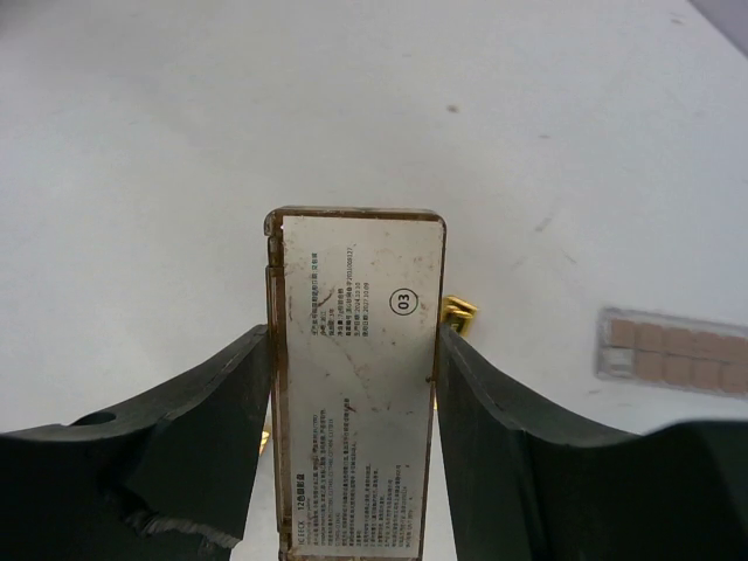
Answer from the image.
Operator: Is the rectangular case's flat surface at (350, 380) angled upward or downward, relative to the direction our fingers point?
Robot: upward
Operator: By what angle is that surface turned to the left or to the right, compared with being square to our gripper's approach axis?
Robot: 2° to the right
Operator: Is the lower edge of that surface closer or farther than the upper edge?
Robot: farther
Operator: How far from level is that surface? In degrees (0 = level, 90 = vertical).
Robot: 23°
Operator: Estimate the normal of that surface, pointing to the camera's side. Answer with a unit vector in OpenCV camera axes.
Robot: (0.03, 0.22, -0.97)
